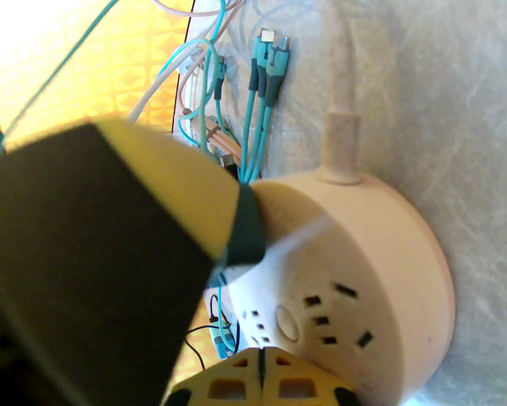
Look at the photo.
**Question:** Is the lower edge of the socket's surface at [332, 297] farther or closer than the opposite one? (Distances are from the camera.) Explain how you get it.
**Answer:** Normal (right, down, forward): (-0.84, 0.22, -0.50)
Result: Farther

